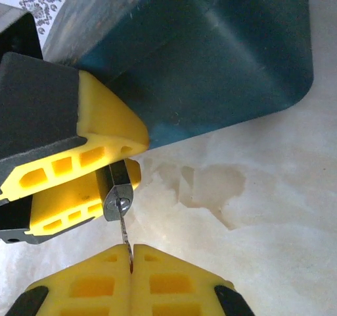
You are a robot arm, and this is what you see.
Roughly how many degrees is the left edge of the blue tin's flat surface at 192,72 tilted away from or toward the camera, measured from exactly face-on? Away by 6 degrees
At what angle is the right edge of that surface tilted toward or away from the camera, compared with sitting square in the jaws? Toward by 11 degrees
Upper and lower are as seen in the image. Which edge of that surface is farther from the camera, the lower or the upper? Lower
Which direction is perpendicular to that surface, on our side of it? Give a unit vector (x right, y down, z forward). [-0.13, 0.92, -0.37]
